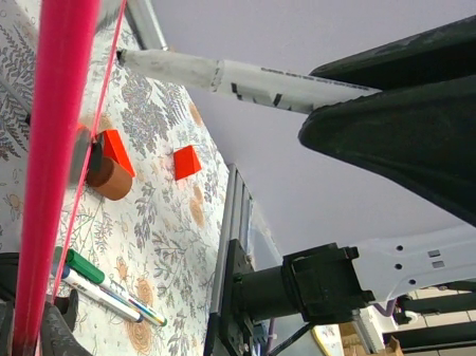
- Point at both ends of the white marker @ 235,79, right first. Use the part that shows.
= 372,106 and 116,57
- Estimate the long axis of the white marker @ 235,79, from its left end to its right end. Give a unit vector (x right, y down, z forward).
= (0.93, 0.24, 0.27)
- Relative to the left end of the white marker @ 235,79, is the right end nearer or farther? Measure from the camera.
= farther
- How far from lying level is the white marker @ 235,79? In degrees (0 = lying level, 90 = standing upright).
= 44°
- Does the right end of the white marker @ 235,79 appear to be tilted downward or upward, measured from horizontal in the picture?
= down
